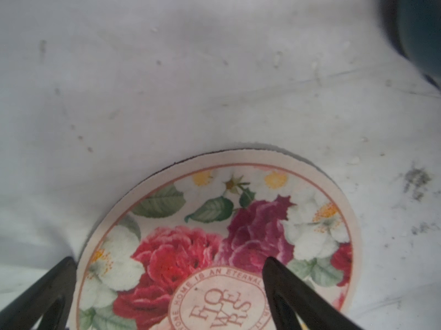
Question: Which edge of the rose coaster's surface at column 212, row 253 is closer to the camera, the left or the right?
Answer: the left edge

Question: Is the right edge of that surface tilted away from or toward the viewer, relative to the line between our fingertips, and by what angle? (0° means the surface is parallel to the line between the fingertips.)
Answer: 7° away from the viewer

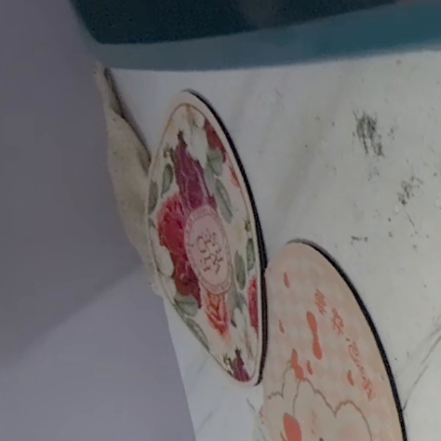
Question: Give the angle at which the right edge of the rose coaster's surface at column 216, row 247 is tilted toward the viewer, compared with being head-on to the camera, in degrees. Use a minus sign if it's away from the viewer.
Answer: 74

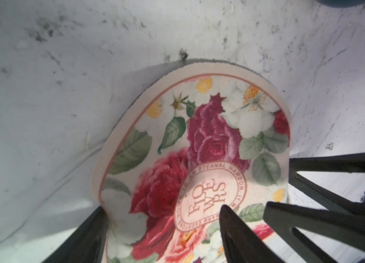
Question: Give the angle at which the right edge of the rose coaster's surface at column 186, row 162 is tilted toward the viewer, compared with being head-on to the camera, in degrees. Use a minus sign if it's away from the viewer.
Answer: -28

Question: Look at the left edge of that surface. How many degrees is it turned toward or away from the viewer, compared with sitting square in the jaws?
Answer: 19° toward the viewer

